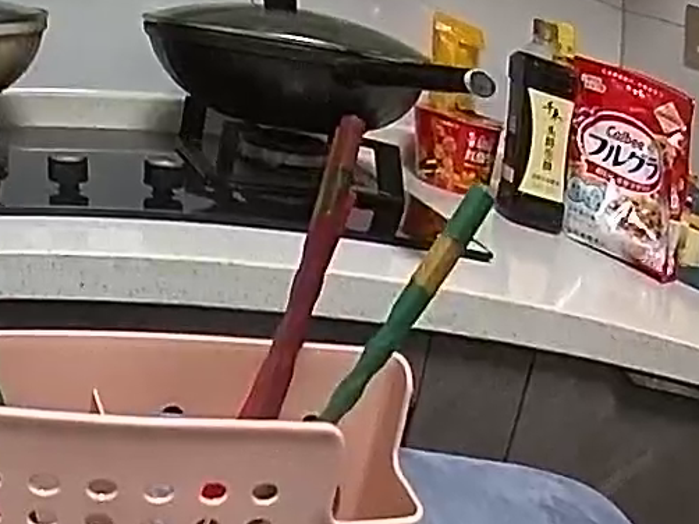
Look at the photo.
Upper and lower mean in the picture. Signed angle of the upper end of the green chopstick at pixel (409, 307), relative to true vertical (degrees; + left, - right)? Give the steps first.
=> Ends: upper (486, 187); lower (324, 425)
Axis, lower to upper (right, down, forward): x=0.57, y=-0.81, z=-0.13
Up: x=0.19, y=-0.94, z=-0.27
Result: -23
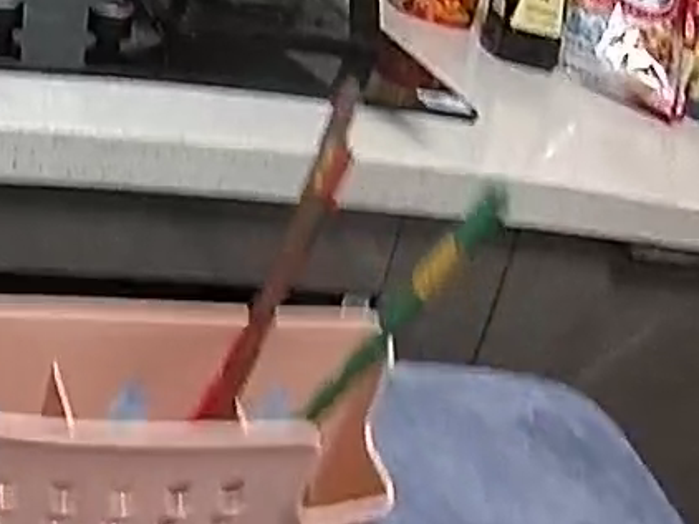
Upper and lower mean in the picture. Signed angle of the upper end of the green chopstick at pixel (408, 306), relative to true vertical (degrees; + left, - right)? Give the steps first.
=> Ends: upper (505, 187); lower (305, 420)
Axis, lower to upper (right, down, forward): x=0.63, y=-0.73, z=-0.26
Up: x=0.28, y=-0.86, z=-0.43
Result: -22
